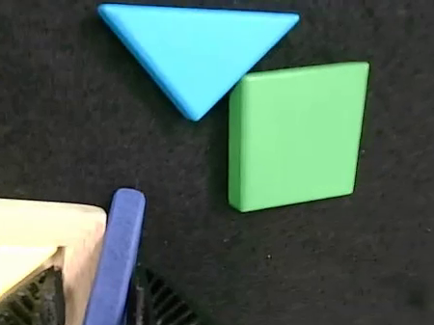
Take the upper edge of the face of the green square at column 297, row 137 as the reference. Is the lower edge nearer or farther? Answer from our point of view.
farther
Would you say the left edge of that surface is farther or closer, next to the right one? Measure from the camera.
closer
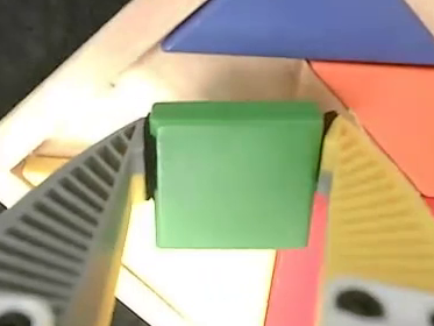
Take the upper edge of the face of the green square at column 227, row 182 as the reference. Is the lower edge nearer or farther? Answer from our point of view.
farther
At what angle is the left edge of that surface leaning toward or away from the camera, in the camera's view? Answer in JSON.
{"direction": "toward", "degrees": 6}
